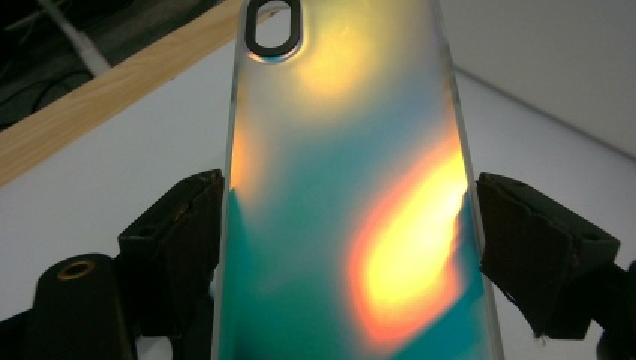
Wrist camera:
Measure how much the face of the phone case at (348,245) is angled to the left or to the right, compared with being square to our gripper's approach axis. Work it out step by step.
Normal (right, down, forward): [-0.09, -0.18, -0.98]
Fingers: [0.00, -0.30, 0.95]
Result: 6° to the left
